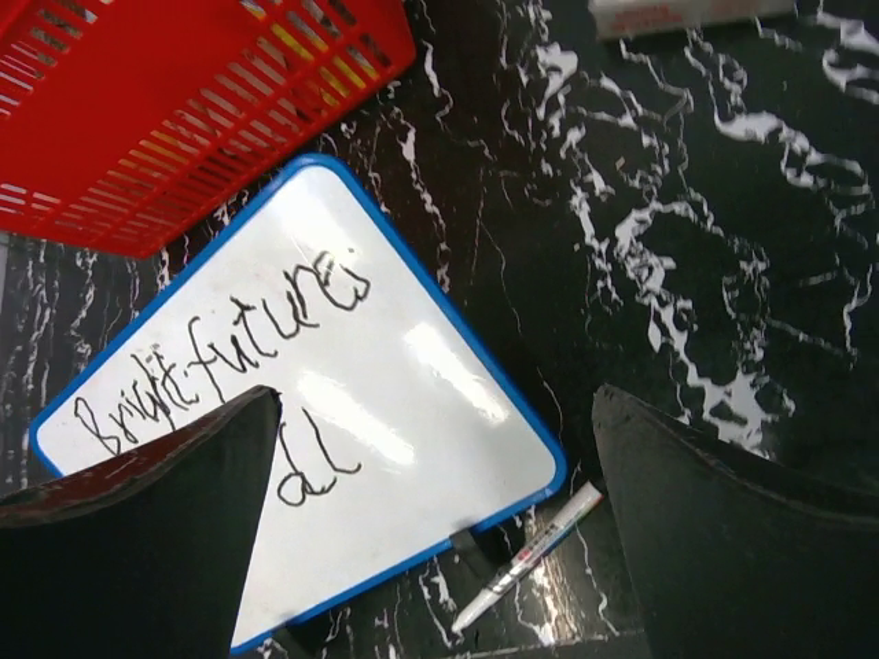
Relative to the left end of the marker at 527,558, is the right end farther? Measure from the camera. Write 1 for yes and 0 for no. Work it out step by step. Ends: right 597,489; left 453,631
Axis, left to right (right, down, forward): [0.62, -0.75, -0.23]
Result: 0
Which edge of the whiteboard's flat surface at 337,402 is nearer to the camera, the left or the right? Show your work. Normal (right, down, forward): [-0.24, 0.29, -0.93]
Result: The right edge.
